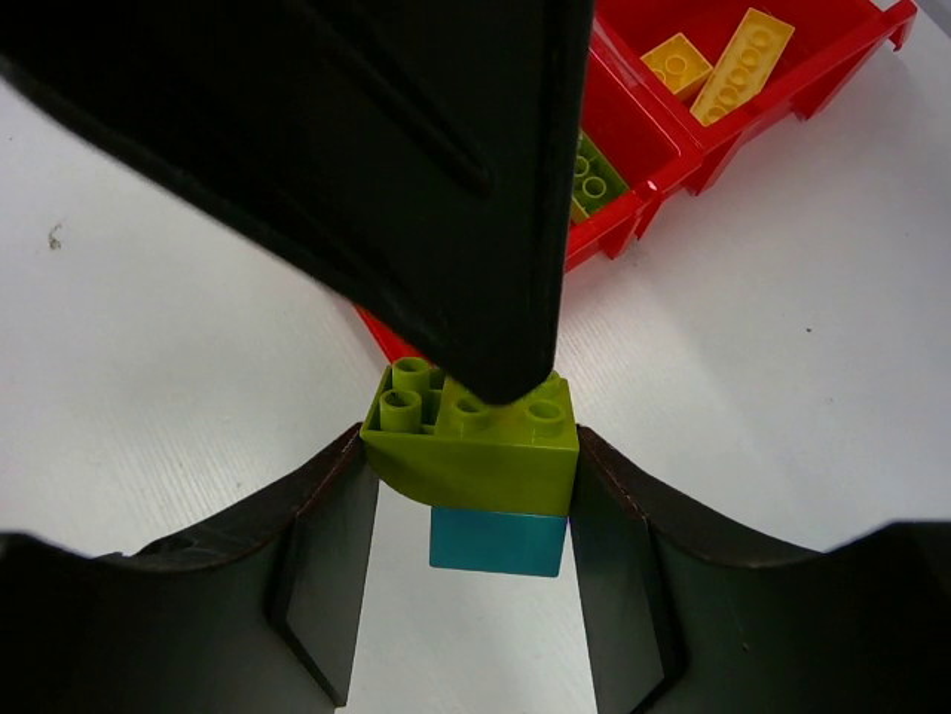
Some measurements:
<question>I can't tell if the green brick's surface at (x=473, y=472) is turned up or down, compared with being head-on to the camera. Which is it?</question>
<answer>Down</answer>
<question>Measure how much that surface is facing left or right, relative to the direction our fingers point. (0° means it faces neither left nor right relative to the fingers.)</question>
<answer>Left by 3 degrees</answer>
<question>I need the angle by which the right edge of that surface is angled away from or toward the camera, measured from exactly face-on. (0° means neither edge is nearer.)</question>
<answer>Toward by 4 degrees</answer>
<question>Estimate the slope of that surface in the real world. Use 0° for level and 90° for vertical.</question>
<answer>41 degrees</answer>
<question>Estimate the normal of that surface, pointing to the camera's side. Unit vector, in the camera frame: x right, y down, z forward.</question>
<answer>x=-0.05, y=0.48, z=-0.88</answer>
